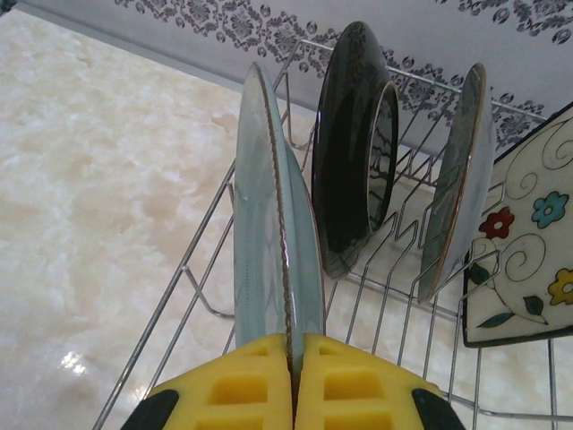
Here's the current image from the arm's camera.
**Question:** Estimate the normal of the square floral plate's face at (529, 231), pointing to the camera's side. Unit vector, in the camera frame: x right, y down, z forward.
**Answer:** x=-0.91, y=-0.39, z=-0.12

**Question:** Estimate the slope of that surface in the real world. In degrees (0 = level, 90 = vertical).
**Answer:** 80 deg.

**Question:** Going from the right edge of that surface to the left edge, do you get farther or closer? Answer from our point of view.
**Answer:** Farther.

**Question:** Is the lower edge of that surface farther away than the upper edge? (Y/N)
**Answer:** N

